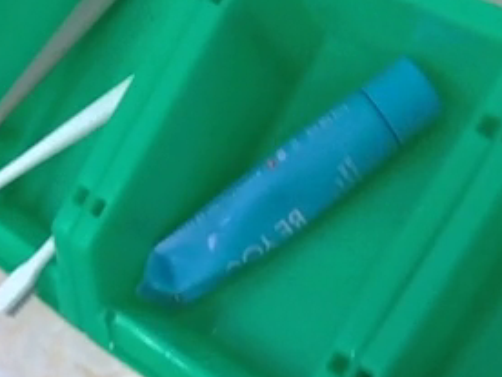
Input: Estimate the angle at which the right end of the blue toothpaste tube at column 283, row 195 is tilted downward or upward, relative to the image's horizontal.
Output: up by 37 degrees
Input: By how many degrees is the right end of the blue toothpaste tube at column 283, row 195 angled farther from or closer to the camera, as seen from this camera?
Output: closer by 5 degrees
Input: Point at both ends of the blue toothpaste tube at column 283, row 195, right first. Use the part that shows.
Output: column 430, row 83 and column 145, row 299
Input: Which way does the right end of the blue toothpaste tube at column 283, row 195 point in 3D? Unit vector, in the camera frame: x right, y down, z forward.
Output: x=0.79, y=-0.60, z=-0.10
